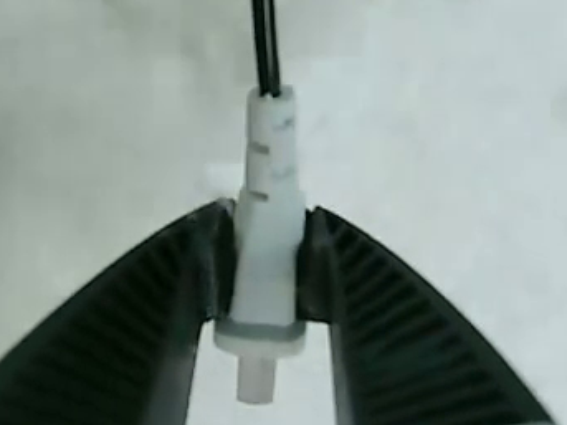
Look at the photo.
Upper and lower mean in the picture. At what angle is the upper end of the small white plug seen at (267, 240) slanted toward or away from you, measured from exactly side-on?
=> toward me by 15 degrees
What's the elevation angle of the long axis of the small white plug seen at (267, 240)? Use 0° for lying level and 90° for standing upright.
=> 23 degrees
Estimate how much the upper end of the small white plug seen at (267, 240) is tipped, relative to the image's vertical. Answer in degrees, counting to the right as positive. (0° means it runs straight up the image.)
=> 3
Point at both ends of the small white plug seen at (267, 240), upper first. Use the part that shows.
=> (275, 87) and (258, 403)
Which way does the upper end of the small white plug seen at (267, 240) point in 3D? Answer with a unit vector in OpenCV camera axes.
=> x=0.06, y=-0.98, z=-0.21
